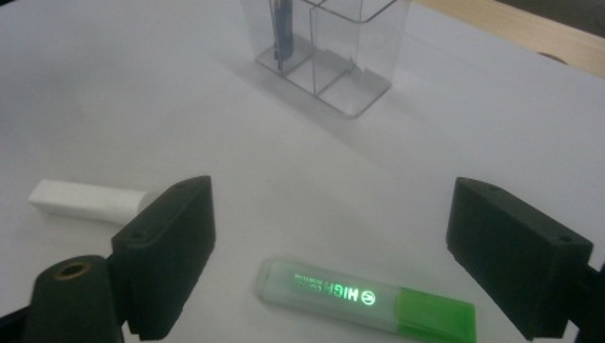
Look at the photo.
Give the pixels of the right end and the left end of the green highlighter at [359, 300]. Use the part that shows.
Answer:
[476, 328] and [258, 276]
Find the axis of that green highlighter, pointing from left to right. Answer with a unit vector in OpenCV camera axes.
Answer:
(0.97, 0.17, -0.18)
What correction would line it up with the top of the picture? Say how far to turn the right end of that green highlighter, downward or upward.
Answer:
Turn it 13° upward.
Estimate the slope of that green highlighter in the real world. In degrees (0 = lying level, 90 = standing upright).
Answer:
0°.
